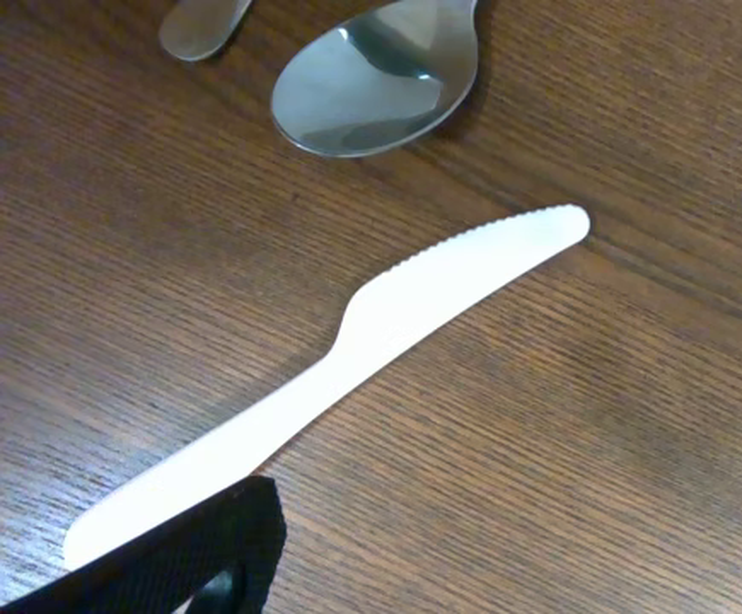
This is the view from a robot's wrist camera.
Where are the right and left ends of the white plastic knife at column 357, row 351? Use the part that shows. column 571, row 192 and column 67, row 567
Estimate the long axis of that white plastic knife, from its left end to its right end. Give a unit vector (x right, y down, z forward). (0.77, -0.60, -0.23)
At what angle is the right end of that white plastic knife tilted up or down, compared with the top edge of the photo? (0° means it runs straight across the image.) 37 degrees up
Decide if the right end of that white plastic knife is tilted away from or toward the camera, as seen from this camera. toward the camera
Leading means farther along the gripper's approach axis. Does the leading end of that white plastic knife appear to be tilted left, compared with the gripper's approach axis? no
